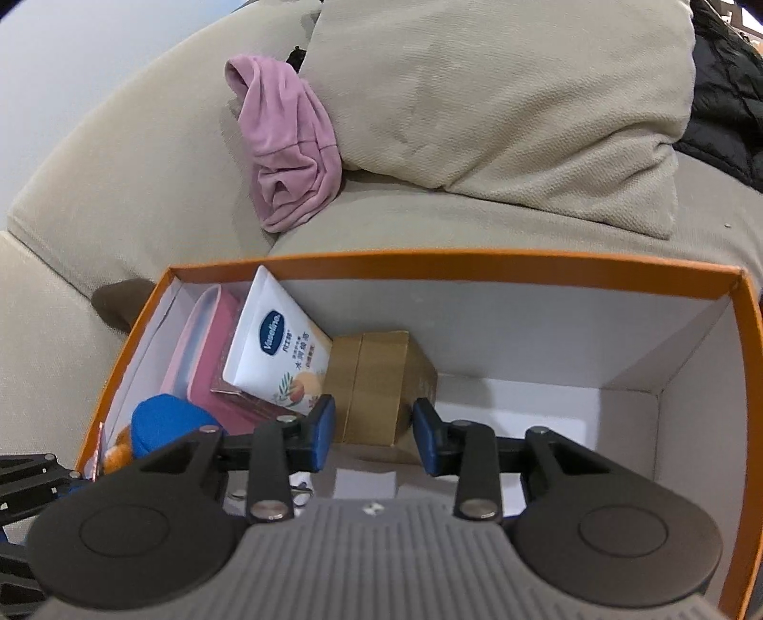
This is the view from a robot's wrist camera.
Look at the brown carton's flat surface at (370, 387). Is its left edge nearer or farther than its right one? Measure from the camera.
farther
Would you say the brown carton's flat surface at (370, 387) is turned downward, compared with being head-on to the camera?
no
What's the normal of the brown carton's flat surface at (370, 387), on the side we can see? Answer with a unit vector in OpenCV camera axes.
x=-0.36, y=-0.50, z=-0.79
